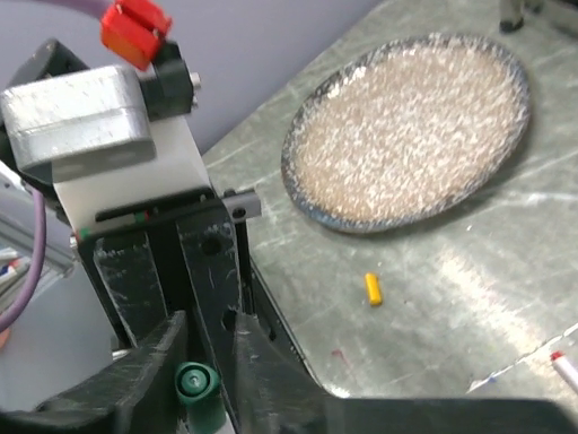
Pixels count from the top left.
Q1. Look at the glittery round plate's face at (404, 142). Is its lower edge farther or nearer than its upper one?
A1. nearer

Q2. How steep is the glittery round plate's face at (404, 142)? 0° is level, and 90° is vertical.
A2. 2°

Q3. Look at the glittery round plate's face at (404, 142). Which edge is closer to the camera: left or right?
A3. the right edge

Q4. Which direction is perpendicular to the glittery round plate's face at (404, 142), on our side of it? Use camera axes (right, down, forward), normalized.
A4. x=-0.45, y=-0.50, z=-0.74

